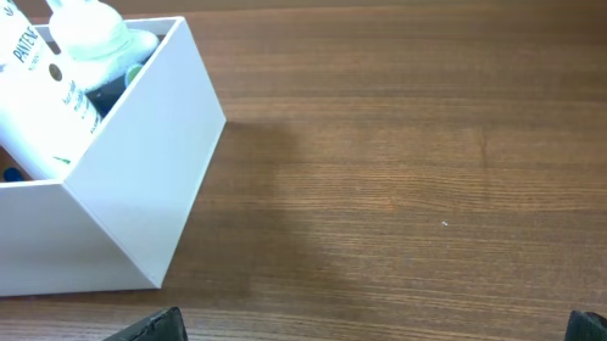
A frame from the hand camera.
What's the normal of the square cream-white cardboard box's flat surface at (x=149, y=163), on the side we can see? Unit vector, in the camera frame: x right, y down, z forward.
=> [0.98, -0.06, -0.19]
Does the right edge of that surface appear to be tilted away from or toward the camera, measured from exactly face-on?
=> away from the camera
